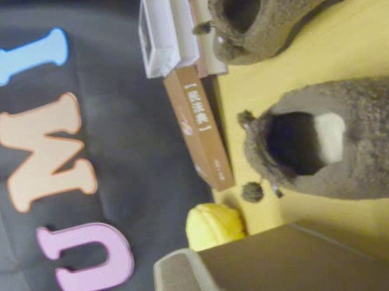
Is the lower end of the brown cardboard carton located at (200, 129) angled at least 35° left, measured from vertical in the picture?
Nope.

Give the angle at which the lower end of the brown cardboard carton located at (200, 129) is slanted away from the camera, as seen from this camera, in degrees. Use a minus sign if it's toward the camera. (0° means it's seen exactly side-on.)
7

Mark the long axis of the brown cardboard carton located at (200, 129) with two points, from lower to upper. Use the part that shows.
(221, 190) and (178, 68)

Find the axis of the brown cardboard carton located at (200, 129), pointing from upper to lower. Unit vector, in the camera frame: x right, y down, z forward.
x=0.30, y=0.94, z=0.18

